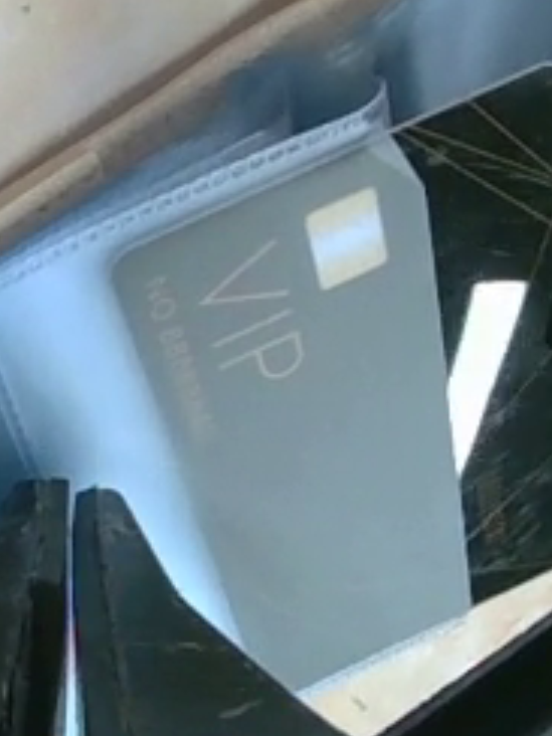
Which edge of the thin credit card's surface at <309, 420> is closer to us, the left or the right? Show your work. Normal (right, down, forward): [0.43, 0.51, -0.74]
Result: the left edge
